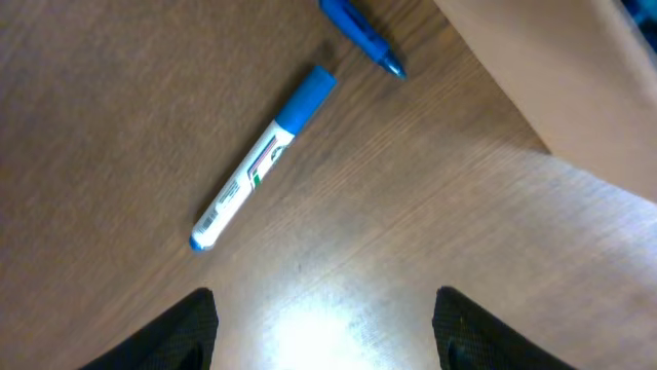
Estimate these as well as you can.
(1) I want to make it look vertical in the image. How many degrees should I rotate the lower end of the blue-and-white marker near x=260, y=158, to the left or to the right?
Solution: turn it to the right by 37°
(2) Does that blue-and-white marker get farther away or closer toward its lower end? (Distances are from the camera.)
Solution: farther away
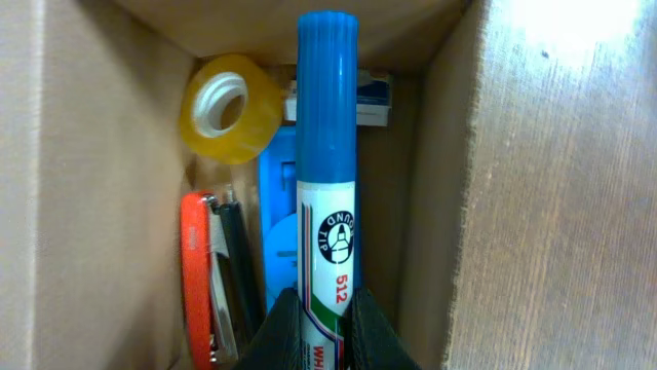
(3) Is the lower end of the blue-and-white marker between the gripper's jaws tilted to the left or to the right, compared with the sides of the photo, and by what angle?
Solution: 0°
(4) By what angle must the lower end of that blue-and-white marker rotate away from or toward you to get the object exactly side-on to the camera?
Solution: turn it toward me by 6°
